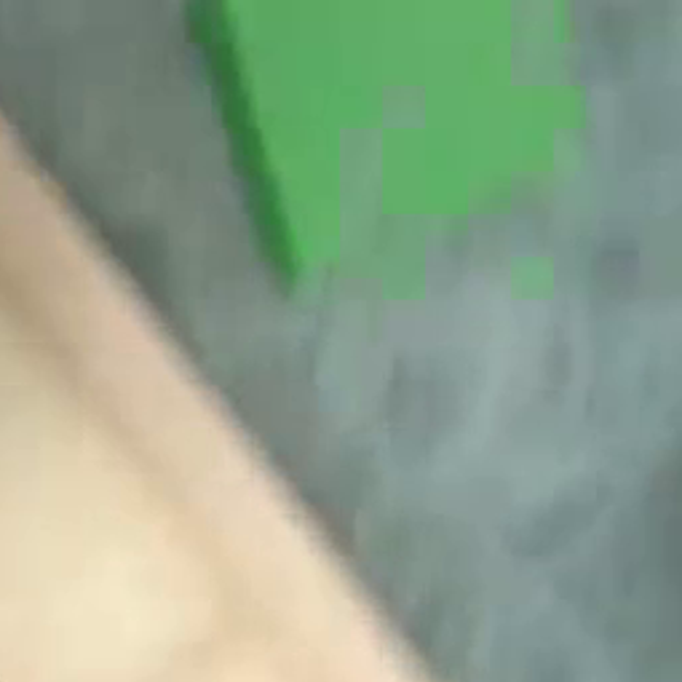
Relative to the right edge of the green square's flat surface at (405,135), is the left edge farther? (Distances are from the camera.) No.
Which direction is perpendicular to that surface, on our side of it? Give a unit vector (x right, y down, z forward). [0.45, 0.23, -0.87]
